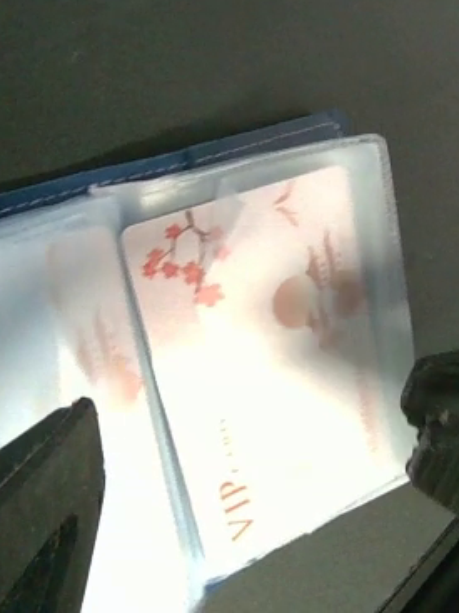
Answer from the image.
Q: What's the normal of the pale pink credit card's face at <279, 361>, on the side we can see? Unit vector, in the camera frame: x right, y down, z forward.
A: x=0.40, y=0.23, z=-0.89
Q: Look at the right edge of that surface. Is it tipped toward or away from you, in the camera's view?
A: away from me
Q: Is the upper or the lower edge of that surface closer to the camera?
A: the upper edge
